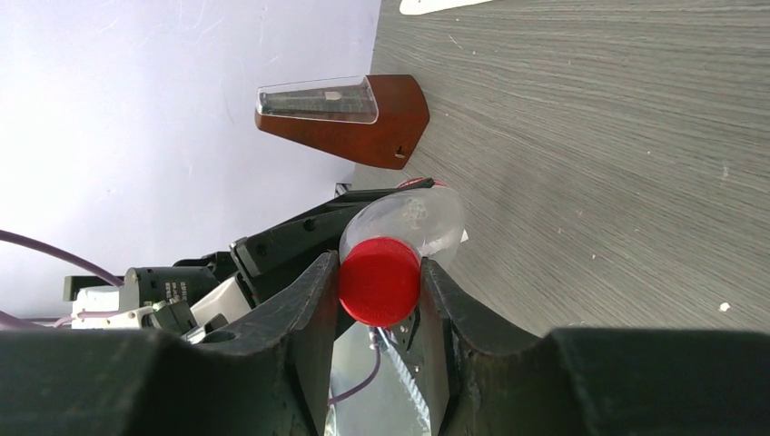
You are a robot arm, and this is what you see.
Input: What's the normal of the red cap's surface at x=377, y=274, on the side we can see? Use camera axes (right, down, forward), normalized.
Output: [-0.07, 0.17, -0.98]
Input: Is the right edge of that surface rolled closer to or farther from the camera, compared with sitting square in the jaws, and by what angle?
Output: closer by 4 deg
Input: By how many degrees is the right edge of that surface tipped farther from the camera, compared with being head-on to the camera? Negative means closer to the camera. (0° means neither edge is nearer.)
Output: -5
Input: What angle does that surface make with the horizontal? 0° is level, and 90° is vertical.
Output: 62 deg
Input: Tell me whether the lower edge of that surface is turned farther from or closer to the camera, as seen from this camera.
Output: farther
